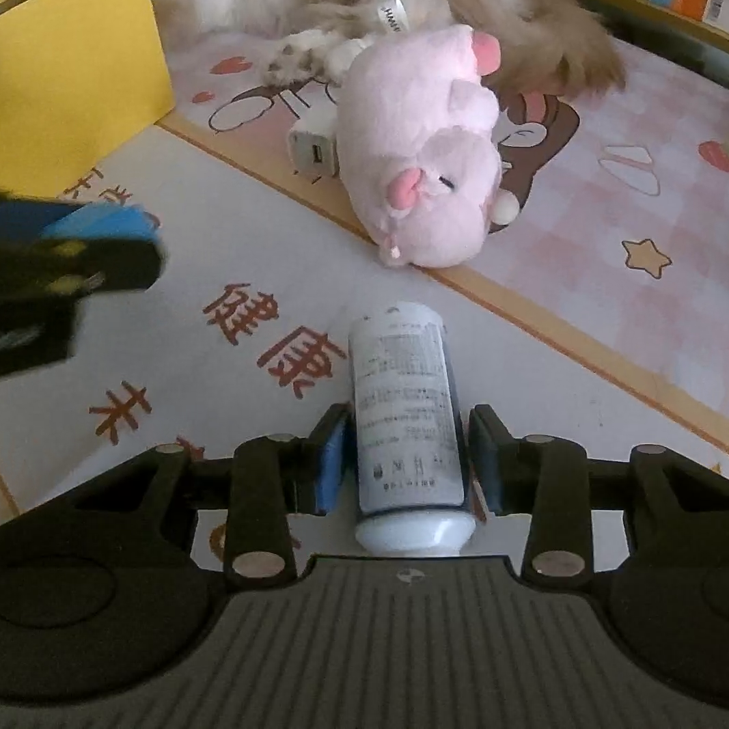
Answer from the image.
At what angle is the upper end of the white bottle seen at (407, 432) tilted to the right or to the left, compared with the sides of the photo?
7 deg left

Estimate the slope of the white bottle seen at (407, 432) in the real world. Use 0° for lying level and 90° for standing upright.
3 deg

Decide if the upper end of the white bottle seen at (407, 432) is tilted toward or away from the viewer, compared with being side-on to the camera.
away

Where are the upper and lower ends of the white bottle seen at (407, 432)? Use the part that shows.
(391, 303) and (424, 559)

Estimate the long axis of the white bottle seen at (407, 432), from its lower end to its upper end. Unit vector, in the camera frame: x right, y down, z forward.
x=-0.06, y=-0.83, z=0.56

